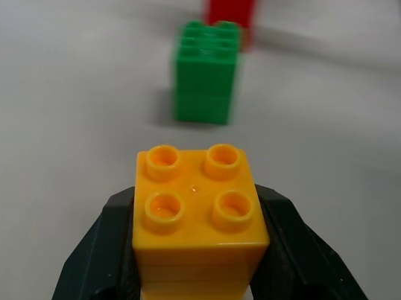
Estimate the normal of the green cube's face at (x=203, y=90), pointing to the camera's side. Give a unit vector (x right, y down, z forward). (-0.08, 0.69, -0.72)
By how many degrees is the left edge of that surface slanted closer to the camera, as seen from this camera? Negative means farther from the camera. -5
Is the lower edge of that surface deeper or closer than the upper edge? Deeper
